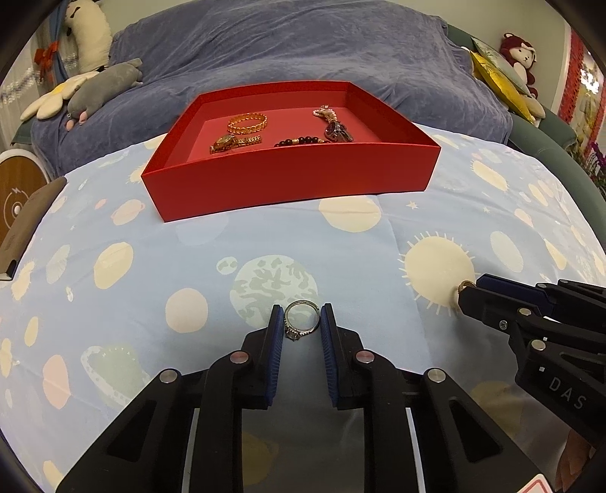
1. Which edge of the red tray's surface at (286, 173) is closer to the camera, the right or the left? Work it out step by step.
Normal (right, down, forward): x=0.18, y=0.77, z=-0.61
Result: the left edge
